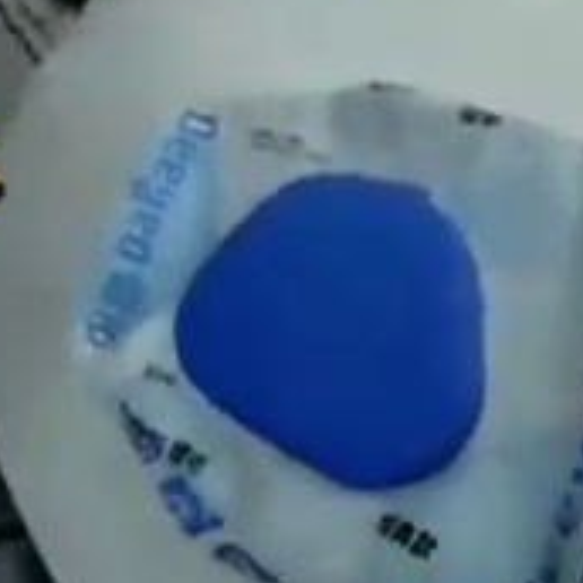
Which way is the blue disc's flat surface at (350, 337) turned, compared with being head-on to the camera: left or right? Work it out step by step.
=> Normal (right, down, forward): x=-0.65, y=-0.37, z=-0.66
Result: left
